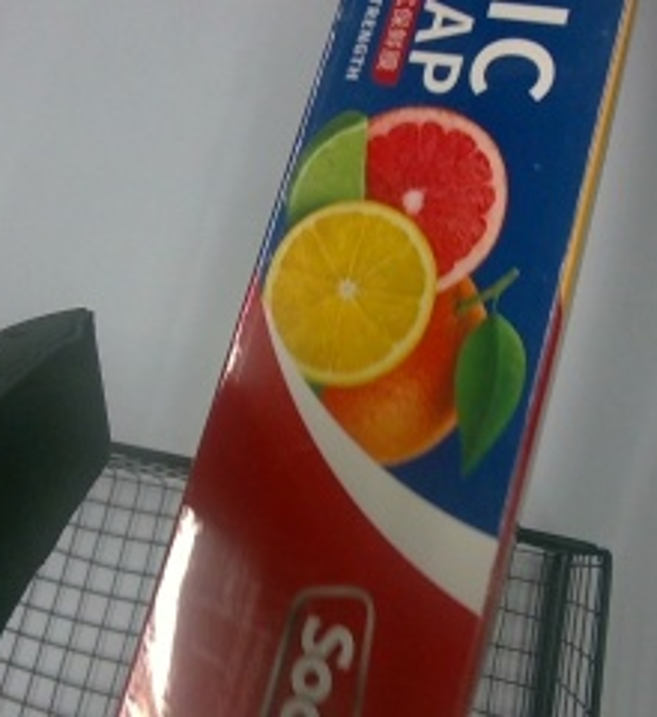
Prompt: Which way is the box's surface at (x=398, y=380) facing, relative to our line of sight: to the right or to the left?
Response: To the left.

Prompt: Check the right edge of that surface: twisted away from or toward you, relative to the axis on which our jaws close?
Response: Toward me.

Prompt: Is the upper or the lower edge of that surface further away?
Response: The upper edge.

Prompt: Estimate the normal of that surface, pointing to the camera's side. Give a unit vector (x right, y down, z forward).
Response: [-0.24, -0.25, -0.94]

